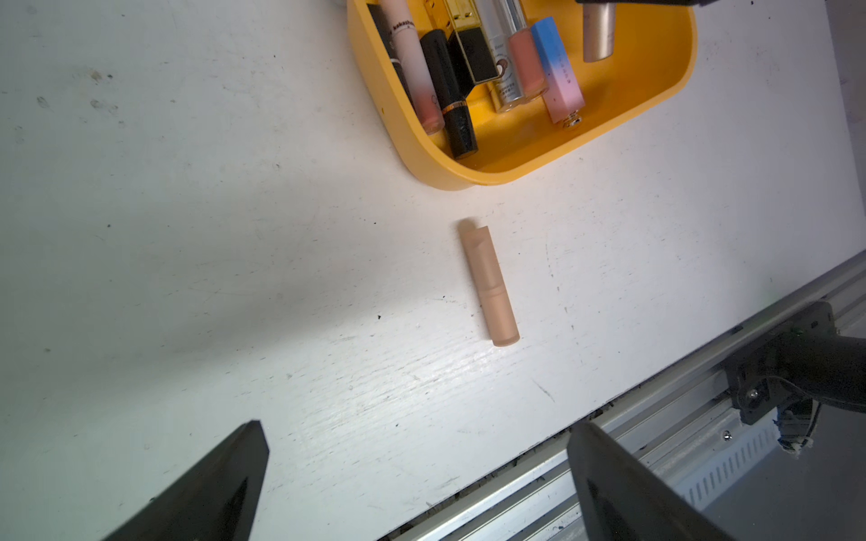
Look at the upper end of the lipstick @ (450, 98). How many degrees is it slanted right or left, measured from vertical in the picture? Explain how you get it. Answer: Ends: upper (430, 31); lower (467, 156)
Result: 17 degrees left
